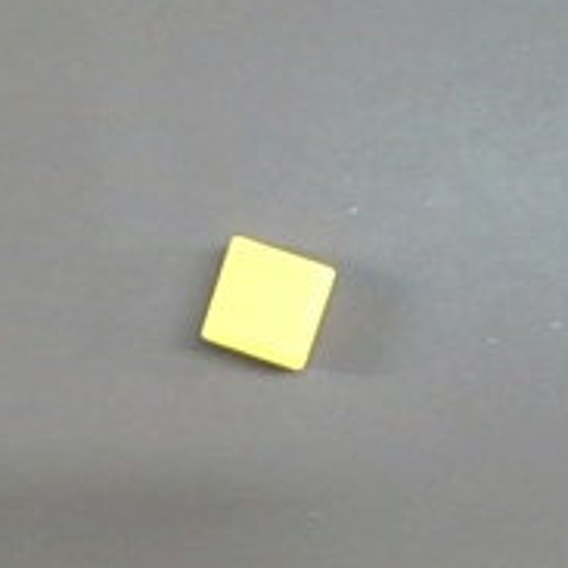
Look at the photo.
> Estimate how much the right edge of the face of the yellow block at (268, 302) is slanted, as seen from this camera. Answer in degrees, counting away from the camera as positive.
-6
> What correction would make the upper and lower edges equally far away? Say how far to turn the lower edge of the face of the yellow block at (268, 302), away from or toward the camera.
turn it away from the camera by 2°
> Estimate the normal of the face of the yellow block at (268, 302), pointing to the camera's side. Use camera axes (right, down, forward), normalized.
(-0.10, -0.05, -0.99)
